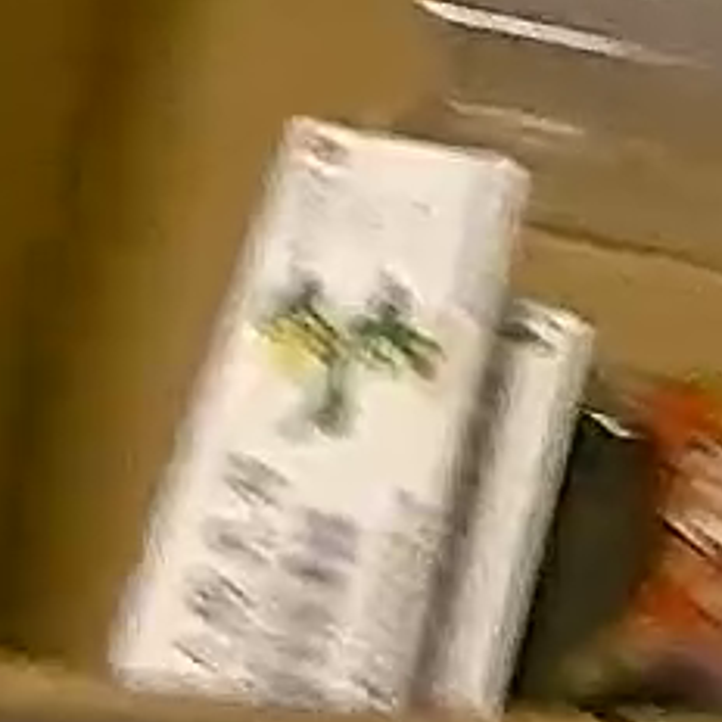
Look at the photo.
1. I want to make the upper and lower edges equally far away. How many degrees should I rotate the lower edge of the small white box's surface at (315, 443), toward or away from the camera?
turn it away from the camera by 36°
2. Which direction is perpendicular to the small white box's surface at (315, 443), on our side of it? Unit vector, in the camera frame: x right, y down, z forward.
(0.02, -0.62, -0.79)
